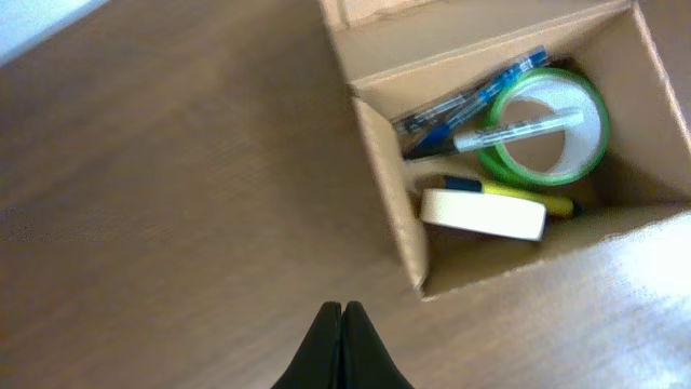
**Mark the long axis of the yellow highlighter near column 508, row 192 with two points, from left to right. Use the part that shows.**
column 443, row 178 and column 582, row 208

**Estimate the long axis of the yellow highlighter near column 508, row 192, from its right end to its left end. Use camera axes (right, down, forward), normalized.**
x=-0.97, y=-0.22, z=0.09

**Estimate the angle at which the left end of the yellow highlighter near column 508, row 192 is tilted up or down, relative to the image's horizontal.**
12 degrees up

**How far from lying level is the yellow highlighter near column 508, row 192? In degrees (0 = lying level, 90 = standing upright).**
1 degree

